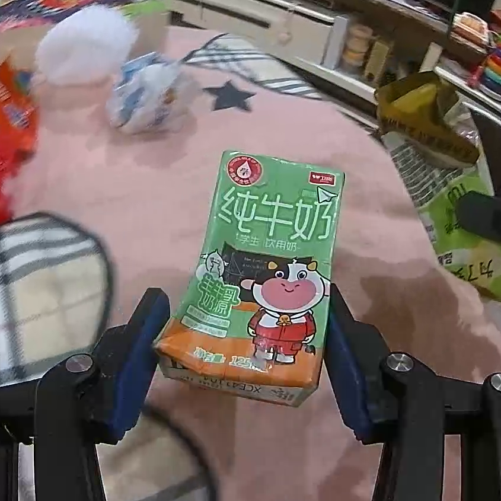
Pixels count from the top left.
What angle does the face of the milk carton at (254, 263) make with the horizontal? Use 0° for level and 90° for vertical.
11 deg
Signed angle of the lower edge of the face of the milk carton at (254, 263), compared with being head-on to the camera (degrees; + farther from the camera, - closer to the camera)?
-25
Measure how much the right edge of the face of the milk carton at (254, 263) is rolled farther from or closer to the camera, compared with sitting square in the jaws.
farther by 2 deg
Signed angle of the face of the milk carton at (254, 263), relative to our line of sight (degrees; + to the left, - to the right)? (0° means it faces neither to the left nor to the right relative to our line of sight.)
-5
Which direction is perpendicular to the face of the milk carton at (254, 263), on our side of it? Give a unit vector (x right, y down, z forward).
x=0.08, y=-0.46, z=-0.89
